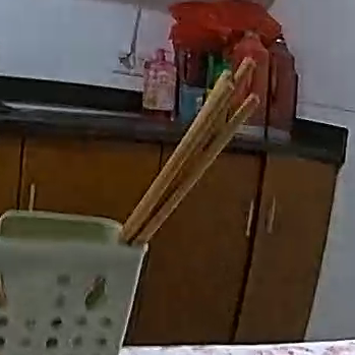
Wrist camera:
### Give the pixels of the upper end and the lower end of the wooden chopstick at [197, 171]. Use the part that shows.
[256, 93] and [134, 247]

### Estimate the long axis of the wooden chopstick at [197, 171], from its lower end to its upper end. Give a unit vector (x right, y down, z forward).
[0.63, -0.75, -0.19]

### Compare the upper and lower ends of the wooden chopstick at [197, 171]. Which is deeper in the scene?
Lower.

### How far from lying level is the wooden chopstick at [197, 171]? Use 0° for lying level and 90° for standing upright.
60 deg.

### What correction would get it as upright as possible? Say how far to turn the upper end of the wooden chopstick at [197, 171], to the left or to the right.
Turn it 30 deg left.

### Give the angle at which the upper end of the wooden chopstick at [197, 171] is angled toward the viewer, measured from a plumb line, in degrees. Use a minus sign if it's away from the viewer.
5

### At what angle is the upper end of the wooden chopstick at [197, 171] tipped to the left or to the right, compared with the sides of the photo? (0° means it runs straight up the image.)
38 deg right.

